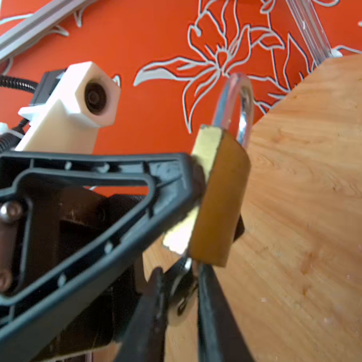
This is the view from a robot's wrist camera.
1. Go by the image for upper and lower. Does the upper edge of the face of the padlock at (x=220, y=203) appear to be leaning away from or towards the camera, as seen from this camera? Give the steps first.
Normal (right, down, forward): x=0.72, y=0.17, z=-0.68
Result: Towards the camera
